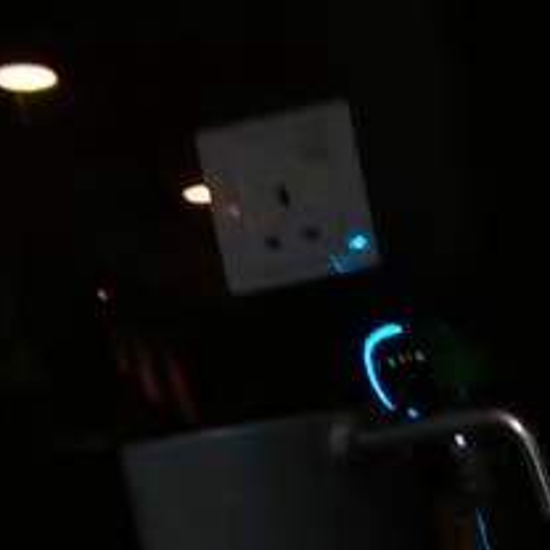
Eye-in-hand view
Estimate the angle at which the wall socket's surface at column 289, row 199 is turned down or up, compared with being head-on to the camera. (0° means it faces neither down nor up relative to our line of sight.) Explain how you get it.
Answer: Normal (right, down, forward): x=-0.26, y=-0.06, z=-0.96
Result: up by 7 degrees
